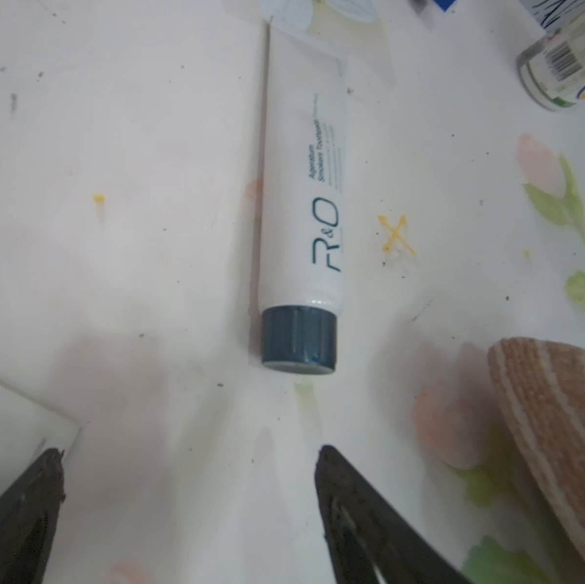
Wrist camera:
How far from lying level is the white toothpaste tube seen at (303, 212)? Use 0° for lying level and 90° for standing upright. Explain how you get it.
Ends: upper (310, 17); lower (296, 373)
Axis, lower to upper (right, down, forward): x=0.05, y=-0.94, z=0.34
Up: x=0.52, y=-0.20, z=-0.83
Result: 4 degrees

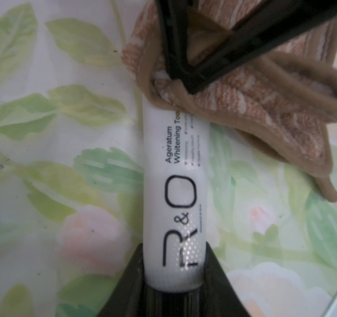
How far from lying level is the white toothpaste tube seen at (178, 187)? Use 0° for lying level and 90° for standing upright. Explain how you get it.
Ends: lower (175, 292); upper (179, 98)
Axis, upper to lower (right, down, forward): x=-0.04, y=0.96, z=-0.29
Up: x=0.08, y=-0.12, z=-0.99
Result: 10 degrees

